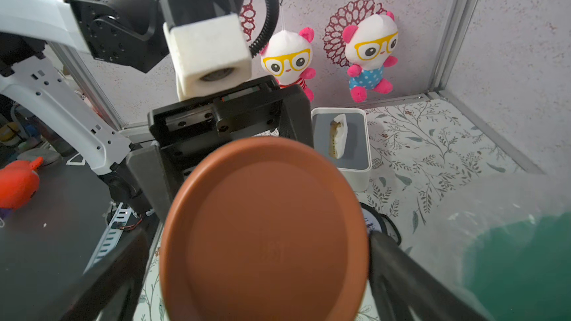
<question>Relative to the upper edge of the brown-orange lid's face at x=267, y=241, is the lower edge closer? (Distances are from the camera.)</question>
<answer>no</answer>
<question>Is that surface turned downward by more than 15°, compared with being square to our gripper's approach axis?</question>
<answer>no</answer>
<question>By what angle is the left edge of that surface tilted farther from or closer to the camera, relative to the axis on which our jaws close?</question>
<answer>closer by 3°</answer>
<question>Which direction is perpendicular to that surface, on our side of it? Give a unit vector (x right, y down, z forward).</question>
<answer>x=0.17, y=0.09, z=-0.98</answer>
